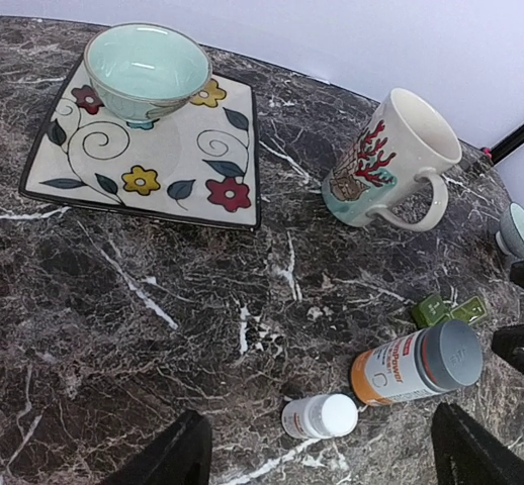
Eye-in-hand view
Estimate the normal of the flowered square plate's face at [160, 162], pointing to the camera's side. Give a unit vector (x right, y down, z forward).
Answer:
x=0.39, y=-0.47, z=-0.79
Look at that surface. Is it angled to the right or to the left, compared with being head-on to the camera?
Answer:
to the right
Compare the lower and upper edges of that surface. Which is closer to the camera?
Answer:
the lower edge
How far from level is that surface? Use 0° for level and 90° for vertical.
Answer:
1 degree
